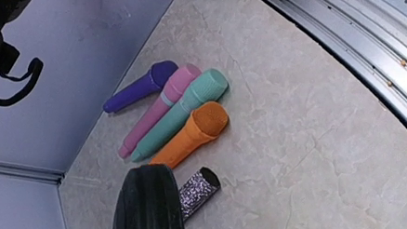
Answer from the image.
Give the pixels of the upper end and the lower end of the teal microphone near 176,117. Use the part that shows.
220,72 and 133,162
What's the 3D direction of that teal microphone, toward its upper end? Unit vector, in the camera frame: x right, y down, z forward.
x=0.60, y=-0.56, z=-0.57
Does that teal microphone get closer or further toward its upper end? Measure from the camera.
closer
